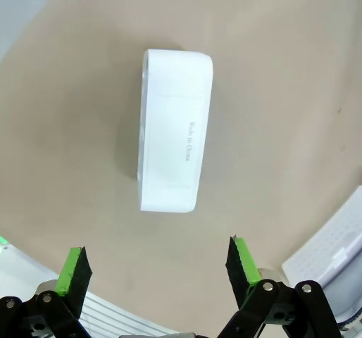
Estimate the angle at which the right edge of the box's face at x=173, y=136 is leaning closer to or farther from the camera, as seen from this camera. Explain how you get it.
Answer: Normal (right, down, forward): [0.14, 0.39, -0.91]
Result: 7 degrees farther
